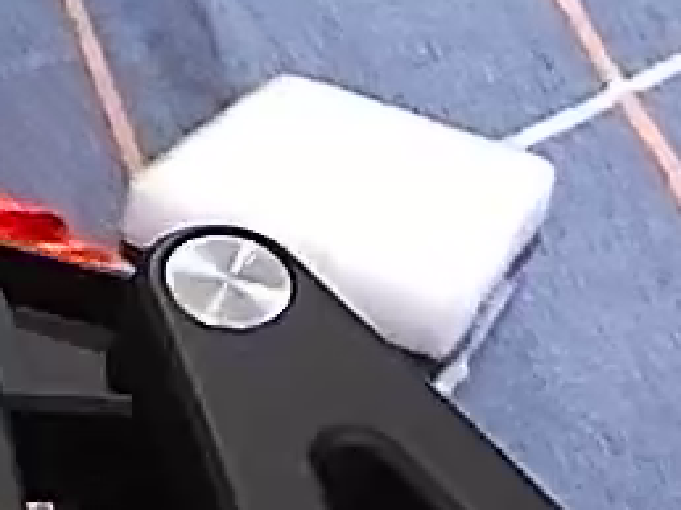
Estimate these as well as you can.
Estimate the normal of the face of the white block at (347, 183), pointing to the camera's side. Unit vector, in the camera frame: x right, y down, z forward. x=0.19, y=-0.78, z=-0.59
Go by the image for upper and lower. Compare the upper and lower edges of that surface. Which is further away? Upper.
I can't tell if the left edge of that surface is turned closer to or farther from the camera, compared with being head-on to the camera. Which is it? Closer.
